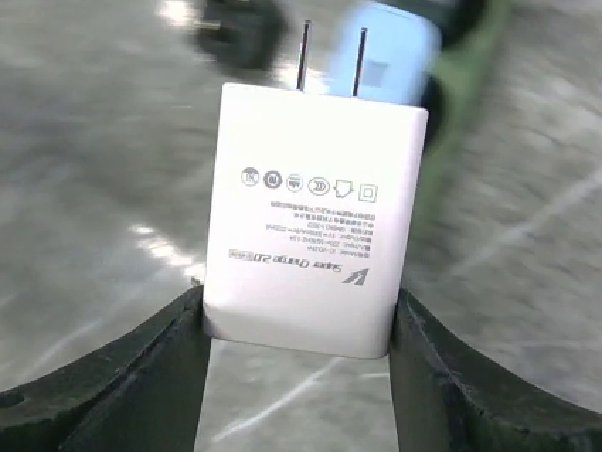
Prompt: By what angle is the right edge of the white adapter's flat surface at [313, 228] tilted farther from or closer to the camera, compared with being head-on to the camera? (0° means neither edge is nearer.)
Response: Closer to the camera by 5 degrees

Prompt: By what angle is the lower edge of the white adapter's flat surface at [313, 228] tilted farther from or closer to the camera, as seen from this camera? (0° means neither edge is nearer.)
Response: Farther from the camera by 12 degrees

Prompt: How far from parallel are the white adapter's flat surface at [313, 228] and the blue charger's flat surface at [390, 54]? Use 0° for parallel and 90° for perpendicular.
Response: 13 degrees

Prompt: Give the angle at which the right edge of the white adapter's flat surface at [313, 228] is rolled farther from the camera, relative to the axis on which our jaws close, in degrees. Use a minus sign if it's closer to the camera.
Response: -4

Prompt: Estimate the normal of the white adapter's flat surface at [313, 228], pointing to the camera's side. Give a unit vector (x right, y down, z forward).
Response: [-0.11, 0.20, -0.97]

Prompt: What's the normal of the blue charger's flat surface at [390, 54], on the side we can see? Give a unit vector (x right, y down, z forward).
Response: [-0.21, -0.01, -0.98]

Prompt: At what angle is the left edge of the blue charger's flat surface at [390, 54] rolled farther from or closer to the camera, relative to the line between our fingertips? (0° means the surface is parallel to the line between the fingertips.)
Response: Farther from the camera by 10 degrees

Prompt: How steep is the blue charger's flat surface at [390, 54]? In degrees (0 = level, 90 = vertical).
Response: 0 degrees

